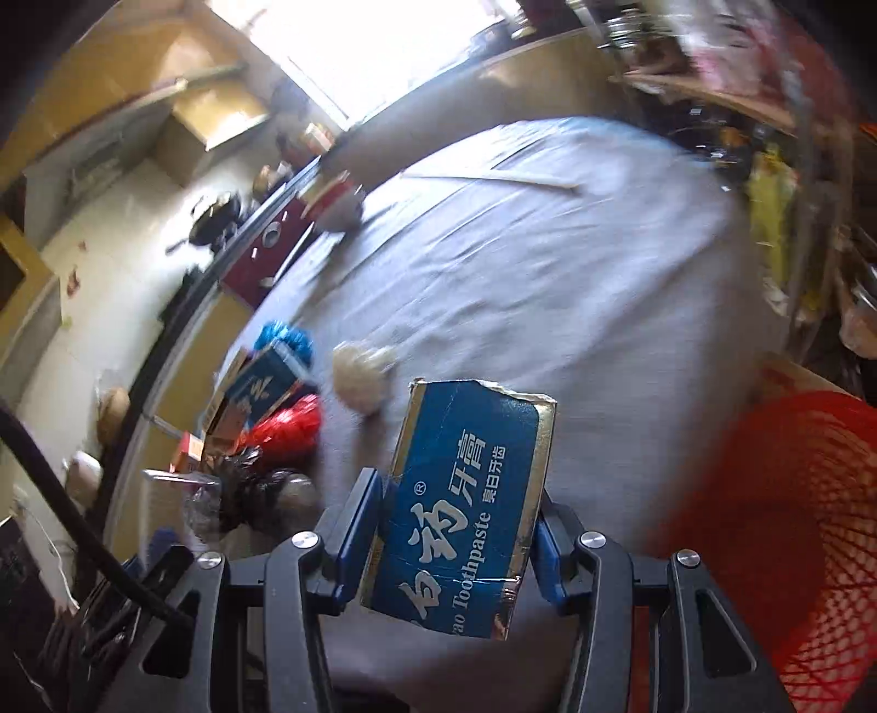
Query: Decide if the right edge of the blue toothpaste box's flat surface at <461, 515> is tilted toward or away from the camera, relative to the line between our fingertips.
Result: Toward.
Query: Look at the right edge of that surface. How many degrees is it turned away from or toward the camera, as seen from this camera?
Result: Toward by 19 degrees.
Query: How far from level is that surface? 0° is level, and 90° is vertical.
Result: 16 degrees.
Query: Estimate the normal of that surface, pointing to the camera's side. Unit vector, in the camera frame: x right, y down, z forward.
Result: (-0.38, -0.45, -0.81)
